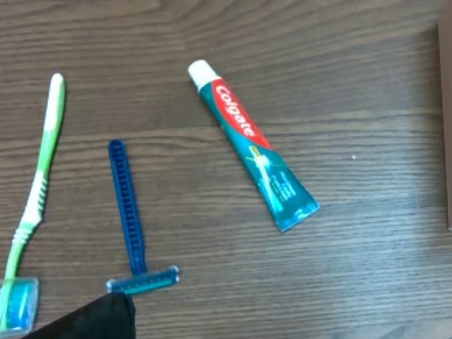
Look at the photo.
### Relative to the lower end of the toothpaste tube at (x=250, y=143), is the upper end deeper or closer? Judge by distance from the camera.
deeper

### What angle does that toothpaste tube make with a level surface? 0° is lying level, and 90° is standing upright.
4 deg

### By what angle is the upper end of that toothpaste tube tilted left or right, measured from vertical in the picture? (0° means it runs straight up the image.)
34 deg left

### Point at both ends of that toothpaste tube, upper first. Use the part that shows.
(x=195, y=61) and (x=302, y=220)

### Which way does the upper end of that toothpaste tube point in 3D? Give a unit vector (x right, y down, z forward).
[-0.51, -0.81, 0.29]

